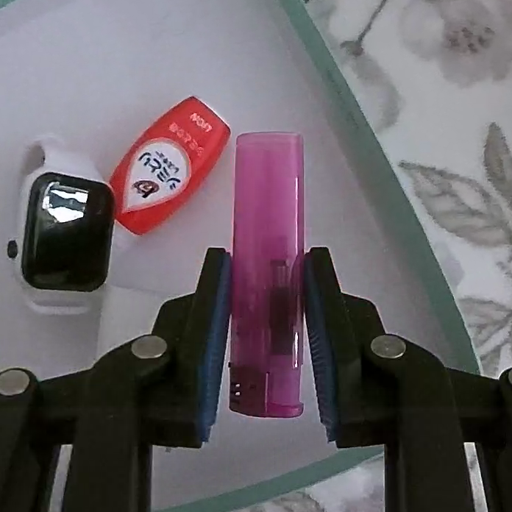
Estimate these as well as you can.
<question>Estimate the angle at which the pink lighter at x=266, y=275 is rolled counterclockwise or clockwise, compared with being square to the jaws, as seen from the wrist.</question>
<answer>clockwise by 2°</answer>
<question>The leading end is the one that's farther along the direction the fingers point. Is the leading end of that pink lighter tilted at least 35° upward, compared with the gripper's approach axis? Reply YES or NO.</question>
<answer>YES</answer>
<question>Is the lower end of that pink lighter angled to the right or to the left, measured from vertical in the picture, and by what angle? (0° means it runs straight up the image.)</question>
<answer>to the left by 2°</answer>
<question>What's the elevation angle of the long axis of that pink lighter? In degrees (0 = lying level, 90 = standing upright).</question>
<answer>5°</answer>
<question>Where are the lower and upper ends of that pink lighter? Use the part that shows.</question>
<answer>x=262, y=418 and x=270, y=132</answer>
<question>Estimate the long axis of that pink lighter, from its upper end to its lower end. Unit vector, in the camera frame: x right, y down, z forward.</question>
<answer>(-0.03, 1.00, -0.02)</answer>
